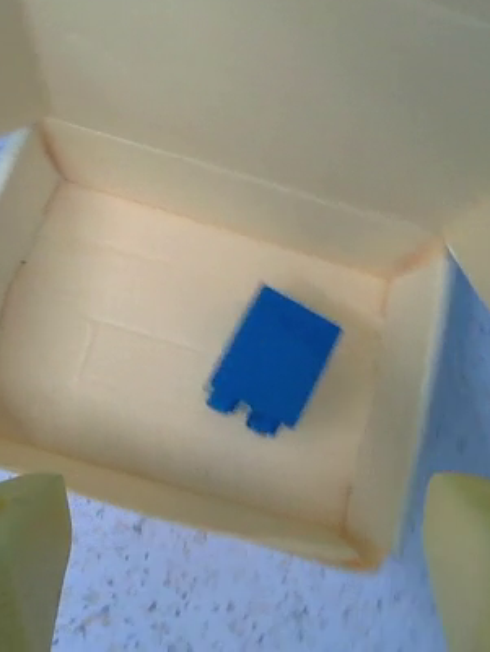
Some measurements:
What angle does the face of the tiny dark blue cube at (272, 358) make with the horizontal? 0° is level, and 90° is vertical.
0 degrees
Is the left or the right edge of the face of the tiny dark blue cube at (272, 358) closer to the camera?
left
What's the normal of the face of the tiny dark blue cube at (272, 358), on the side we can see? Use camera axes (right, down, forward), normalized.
[0.15, -0.15, -0.98]
